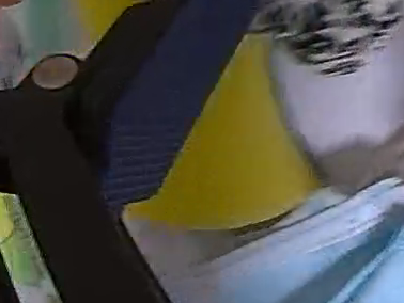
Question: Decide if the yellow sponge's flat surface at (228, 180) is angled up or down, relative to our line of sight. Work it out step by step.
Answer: Normal (right, down, forward): (-0.43, 0.22, -0.88)
Result: down

